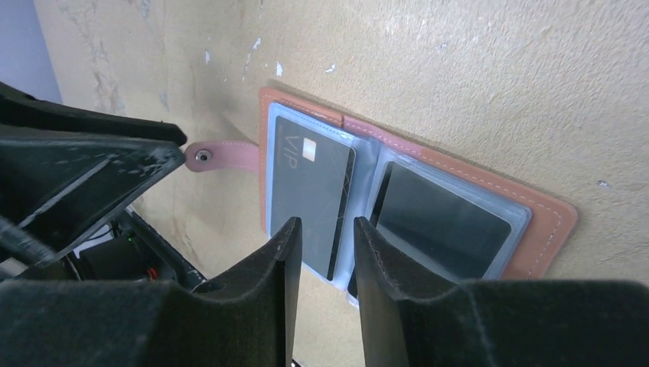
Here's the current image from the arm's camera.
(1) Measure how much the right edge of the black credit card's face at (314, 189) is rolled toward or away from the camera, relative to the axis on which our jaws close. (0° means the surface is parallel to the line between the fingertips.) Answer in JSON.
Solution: {"direction": "toward", "degrees": 40}
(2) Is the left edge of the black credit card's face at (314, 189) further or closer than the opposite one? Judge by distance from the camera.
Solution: Further
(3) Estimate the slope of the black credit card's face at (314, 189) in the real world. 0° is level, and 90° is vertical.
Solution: 1 degree
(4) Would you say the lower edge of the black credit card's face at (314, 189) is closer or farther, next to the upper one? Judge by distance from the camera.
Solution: Farther
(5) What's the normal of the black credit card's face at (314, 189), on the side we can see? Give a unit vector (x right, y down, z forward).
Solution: (-0.65, 0.28, -0.70)
